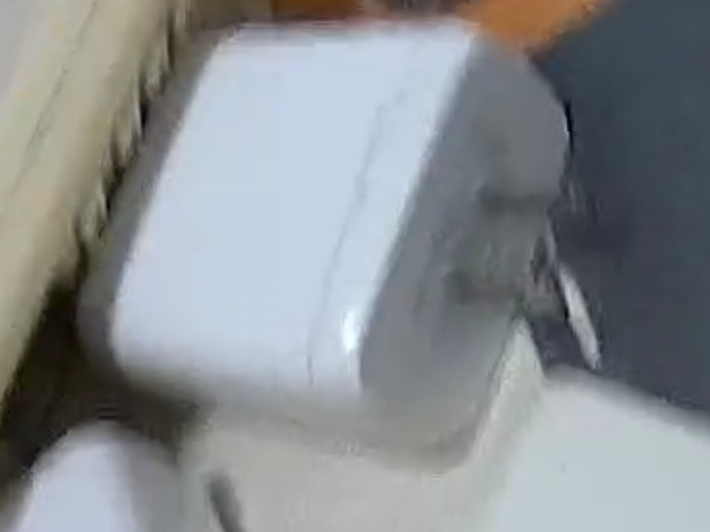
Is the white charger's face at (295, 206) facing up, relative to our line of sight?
Yes
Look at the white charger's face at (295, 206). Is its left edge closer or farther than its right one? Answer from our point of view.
Farther
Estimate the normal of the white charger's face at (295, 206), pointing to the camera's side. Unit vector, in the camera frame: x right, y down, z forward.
[-0.48, -0.42, -0.77]
